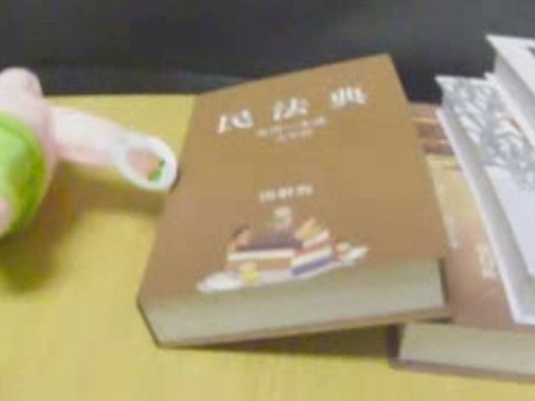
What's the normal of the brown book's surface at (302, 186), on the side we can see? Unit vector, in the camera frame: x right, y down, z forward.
x=-0.28, y=-0.82, z=-0.51
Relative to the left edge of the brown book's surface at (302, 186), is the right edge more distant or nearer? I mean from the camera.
Nearer
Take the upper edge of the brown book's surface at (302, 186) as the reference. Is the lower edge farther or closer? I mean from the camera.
Closer
